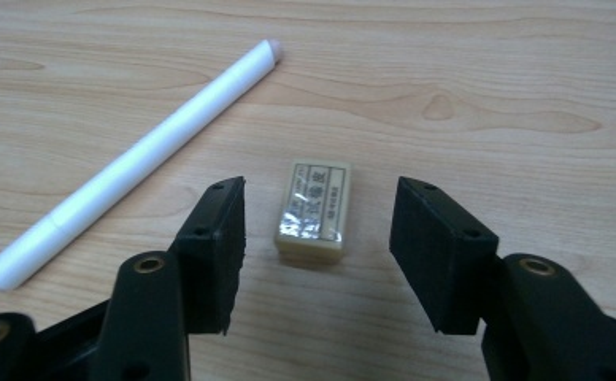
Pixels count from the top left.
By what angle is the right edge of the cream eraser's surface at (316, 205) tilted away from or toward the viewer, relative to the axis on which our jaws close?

Toward by 7°.

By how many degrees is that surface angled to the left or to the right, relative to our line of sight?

Left by 2°.

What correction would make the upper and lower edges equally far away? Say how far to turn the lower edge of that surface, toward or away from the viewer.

Turn it away from the viewer by 25°.

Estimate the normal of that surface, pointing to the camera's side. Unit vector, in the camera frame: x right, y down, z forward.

x=-0.05, y=-0.46, z=-0.88

